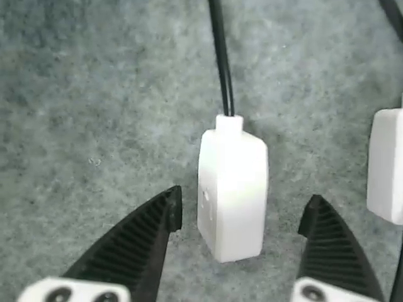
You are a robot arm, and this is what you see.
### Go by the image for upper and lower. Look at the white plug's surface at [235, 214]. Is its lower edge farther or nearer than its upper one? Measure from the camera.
farther

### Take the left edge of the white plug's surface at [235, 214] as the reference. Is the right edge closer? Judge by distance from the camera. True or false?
false

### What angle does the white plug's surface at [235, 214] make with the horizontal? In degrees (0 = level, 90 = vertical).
7 degrees

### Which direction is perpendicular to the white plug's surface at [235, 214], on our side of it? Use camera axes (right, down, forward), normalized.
[0.18, 0.25, -0.95]

